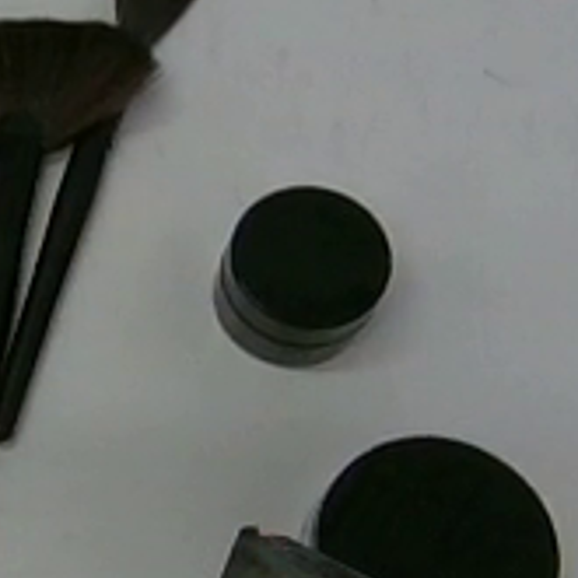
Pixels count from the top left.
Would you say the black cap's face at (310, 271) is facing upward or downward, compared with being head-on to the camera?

up

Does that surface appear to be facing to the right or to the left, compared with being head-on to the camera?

right

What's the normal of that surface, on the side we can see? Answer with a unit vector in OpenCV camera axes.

x=0.19, y=-0.35, z=-0.92

